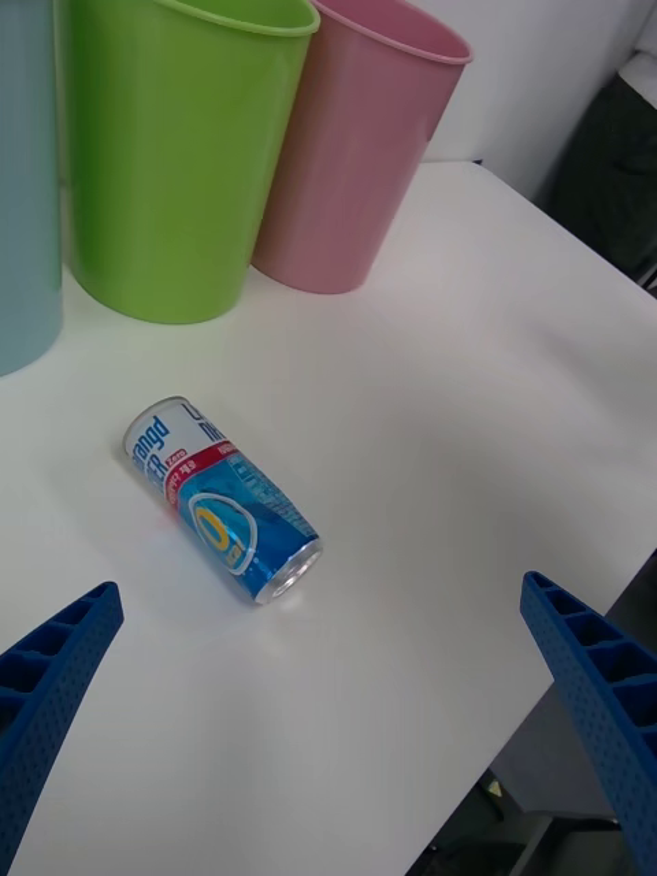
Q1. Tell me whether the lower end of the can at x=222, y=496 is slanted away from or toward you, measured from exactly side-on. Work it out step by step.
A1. Ends: lower x=299, y=578; upper x=143, y=412
Axis, upper to lower (right, down, forward): x=0.70, y=0.67, z=-0.26
Result: toward

